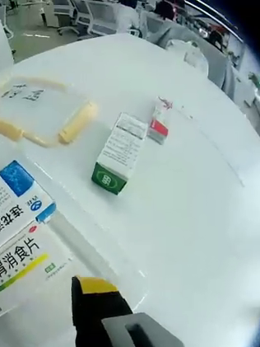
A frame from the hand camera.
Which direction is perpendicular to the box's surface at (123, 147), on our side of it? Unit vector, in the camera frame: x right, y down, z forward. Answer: x=0.34, y=-0.48, z=-0.80
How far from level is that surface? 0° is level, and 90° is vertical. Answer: 0 degrees
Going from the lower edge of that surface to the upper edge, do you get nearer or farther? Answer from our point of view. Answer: Farther
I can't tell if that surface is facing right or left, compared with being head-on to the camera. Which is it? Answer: Right
